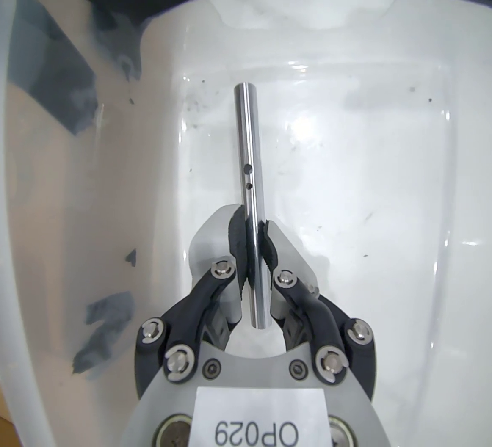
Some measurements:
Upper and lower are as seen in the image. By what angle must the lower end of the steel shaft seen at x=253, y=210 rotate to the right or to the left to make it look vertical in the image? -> Turn it left by 4°
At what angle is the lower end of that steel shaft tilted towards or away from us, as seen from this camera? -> 0°
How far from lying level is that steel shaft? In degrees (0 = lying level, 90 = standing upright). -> 0°
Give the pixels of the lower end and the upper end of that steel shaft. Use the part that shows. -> x=261, y=328 and x=245, y=82
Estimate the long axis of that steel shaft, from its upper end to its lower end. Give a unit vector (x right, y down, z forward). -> [0.07, 1.00, 0.06]
